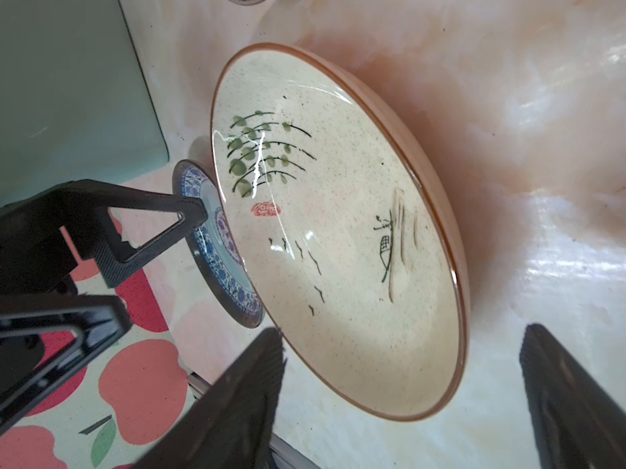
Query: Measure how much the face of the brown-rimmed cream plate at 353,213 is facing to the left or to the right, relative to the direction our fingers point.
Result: left by 37 degrees
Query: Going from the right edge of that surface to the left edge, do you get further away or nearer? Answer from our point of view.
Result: further away
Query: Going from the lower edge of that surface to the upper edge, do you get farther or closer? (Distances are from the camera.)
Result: closer
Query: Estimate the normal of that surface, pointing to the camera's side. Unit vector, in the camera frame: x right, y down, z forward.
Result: x=-0.75, y=0.45, z=-0.49
